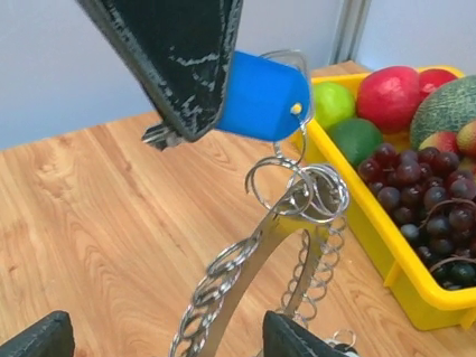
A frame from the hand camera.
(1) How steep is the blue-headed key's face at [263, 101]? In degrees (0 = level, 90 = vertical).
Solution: 71 deg
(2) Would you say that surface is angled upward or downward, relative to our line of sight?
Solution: down
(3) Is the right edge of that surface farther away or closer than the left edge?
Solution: farther away
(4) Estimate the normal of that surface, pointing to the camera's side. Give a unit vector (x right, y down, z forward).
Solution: [0.39, 0.29, -0.88]
